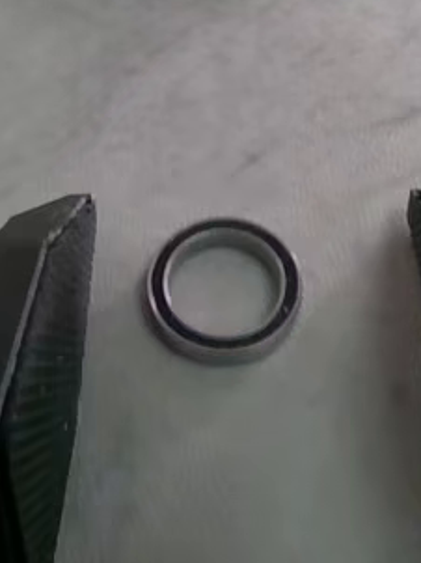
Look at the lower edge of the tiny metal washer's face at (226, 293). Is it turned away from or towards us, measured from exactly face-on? Towards.
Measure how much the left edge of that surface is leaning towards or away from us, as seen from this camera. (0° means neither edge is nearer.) Towards by 1 degree.
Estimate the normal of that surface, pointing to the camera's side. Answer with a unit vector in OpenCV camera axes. (0.00, -0.48, -0.88)
